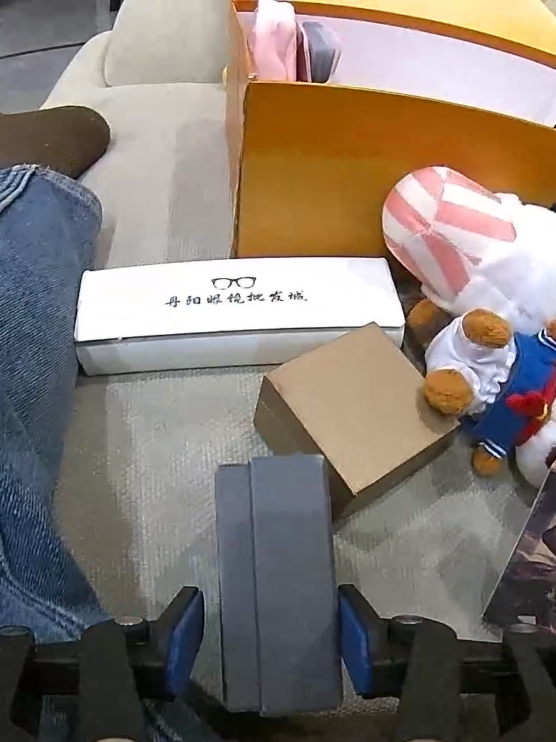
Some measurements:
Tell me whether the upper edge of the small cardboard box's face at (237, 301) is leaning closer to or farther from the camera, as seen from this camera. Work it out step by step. Normal (right, down, forward): x=0.06, y=-0.58, z=-0.81
Result: Farther.
